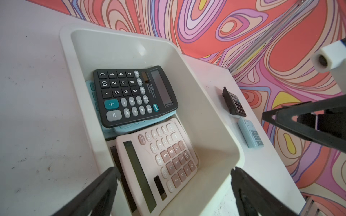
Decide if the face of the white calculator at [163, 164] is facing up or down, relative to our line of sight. up
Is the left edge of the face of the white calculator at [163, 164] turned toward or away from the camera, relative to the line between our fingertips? toward
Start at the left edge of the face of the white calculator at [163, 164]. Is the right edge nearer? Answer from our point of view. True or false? false
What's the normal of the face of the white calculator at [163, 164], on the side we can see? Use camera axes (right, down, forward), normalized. [0.60, -0.51, -0.61]
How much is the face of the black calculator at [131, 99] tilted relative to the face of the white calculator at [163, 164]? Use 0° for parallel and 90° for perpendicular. 14°
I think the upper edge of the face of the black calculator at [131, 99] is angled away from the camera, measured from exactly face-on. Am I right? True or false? true
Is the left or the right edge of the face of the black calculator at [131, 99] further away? right
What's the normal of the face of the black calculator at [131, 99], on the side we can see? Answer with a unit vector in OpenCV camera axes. [0.41, -0.49, -0.77]
